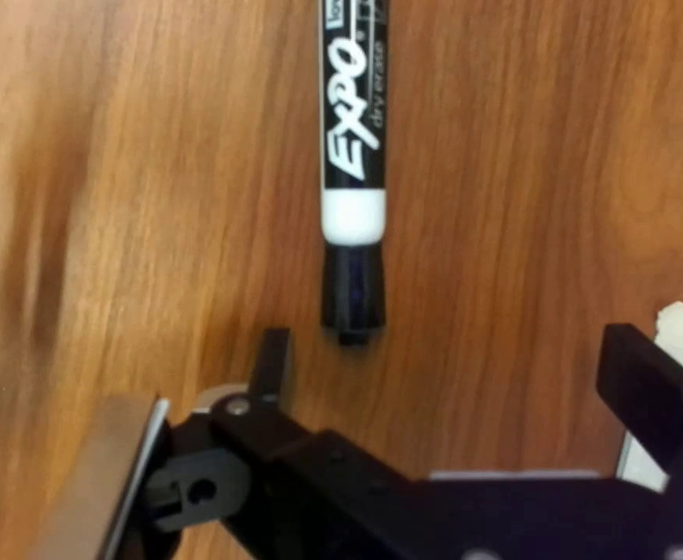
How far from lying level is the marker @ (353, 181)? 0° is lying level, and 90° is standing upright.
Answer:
1°
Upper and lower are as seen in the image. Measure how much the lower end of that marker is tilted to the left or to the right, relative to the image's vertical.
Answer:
1° left
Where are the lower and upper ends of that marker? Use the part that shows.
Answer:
(350, 344) and (356, 0)
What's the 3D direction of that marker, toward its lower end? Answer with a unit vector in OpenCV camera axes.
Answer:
[-0.02, 0.98, 0.18]
